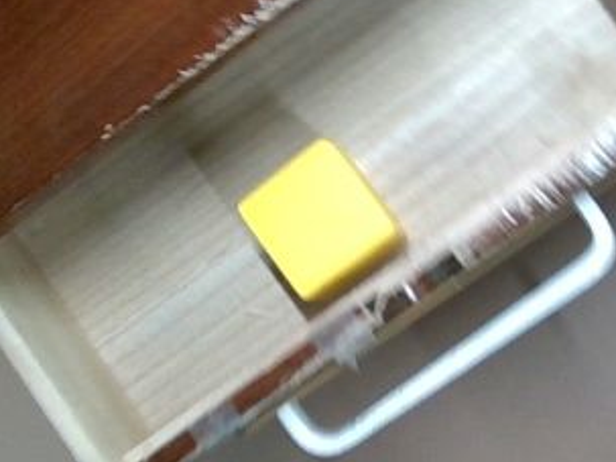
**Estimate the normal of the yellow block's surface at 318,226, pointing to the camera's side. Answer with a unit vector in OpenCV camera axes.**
[-0.22, -0.10, -0.97]

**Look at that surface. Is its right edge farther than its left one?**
No.

